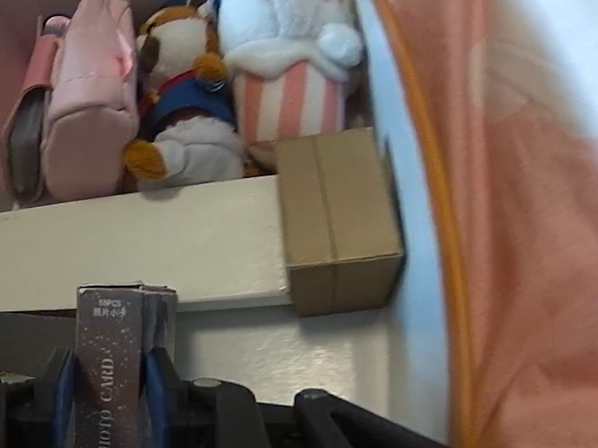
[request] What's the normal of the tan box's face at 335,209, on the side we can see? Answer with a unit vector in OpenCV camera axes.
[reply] (-0.05, -0.45, -0.89)
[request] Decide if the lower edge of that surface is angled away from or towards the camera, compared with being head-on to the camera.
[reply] towards
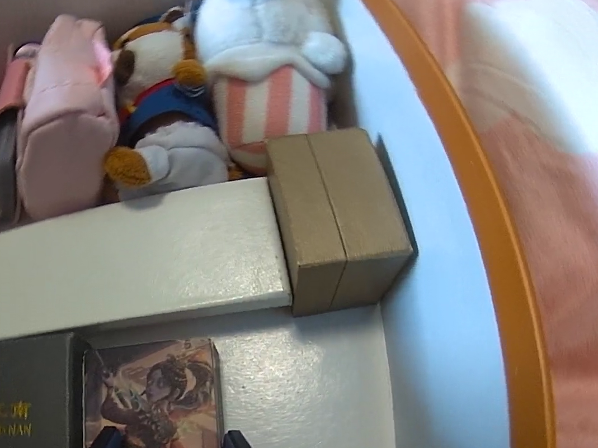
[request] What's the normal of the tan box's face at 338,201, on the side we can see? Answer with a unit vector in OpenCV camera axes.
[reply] (0.05, -0.48, -0.88)
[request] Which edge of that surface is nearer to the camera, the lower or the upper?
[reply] lower
